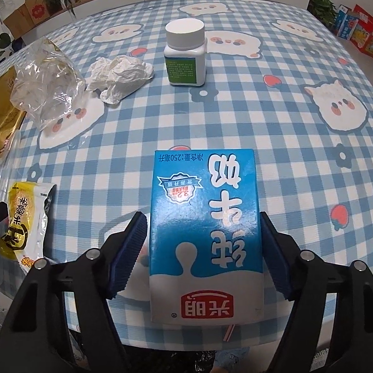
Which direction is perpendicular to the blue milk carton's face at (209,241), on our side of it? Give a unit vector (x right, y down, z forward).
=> x=-0.09, y=-0.29, z=-0.95
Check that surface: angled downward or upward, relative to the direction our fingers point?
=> Up.
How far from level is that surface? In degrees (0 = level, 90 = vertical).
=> 1°.
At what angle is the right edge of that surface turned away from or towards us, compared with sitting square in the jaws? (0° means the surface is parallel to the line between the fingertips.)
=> 1° towards.
